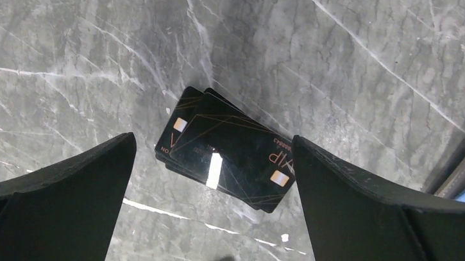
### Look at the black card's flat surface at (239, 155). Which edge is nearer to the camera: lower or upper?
Upper

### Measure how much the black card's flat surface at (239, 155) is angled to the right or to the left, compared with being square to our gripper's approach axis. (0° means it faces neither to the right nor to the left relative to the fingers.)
Left by 4°

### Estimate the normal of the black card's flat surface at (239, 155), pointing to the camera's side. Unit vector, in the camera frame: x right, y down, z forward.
x=-0.04, y=0.28, z=-0.96

